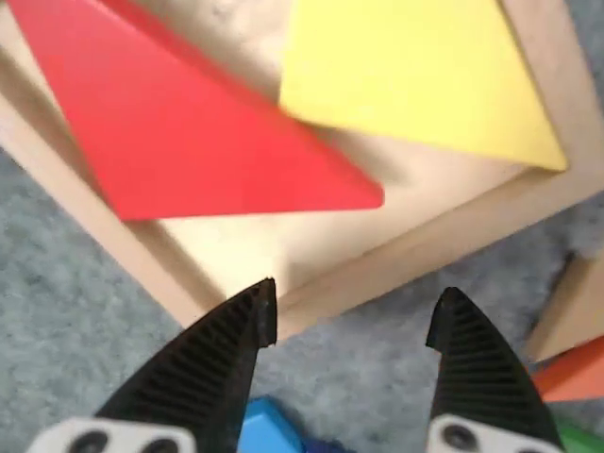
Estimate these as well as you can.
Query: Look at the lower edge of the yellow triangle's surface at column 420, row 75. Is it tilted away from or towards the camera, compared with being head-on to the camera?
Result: Away from the camera
